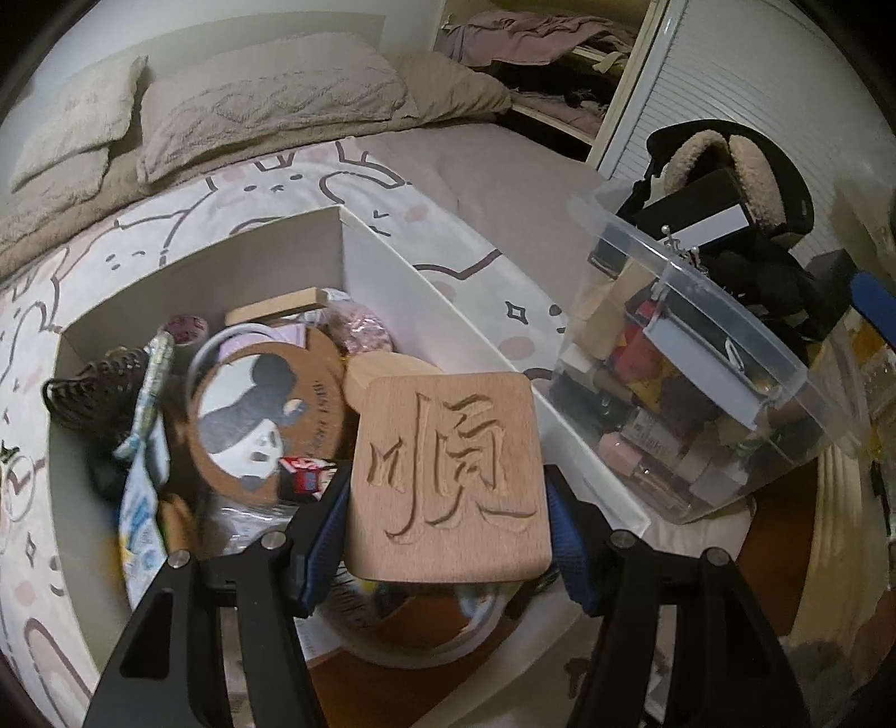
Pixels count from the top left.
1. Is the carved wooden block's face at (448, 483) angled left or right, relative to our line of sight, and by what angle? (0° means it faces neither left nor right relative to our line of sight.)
2° left
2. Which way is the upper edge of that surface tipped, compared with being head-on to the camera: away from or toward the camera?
away
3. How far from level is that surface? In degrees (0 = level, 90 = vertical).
13°
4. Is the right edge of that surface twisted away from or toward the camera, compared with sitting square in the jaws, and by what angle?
3° toward
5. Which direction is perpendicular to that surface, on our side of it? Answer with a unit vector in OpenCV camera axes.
x=-0.04, y=-0.64, z=-0.76
